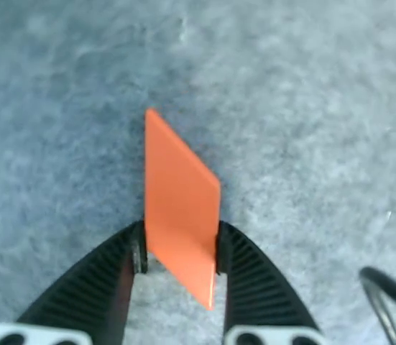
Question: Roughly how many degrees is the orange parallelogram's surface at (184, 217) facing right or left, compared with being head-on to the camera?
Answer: left by 7°

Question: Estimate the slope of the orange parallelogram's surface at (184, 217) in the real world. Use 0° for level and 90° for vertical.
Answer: 8°

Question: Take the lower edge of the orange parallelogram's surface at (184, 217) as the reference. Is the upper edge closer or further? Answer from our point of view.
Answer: closer

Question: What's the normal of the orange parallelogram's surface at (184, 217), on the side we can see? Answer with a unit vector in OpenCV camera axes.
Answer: x=-0.07, y=0.25, z=-0.97

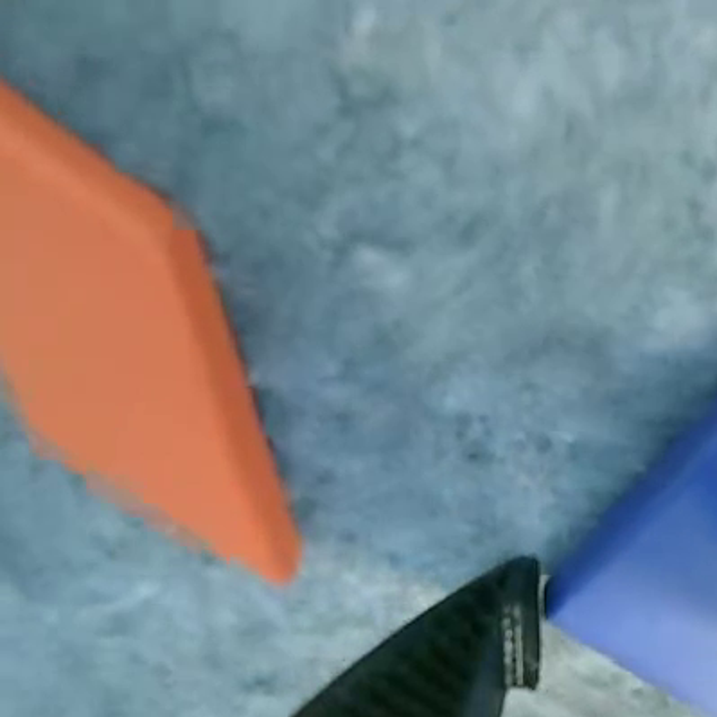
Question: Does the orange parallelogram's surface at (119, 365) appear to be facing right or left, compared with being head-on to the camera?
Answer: left

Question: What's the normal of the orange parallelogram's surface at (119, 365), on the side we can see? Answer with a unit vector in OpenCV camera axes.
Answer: x=-0.27, y=0.37, z=-0.89

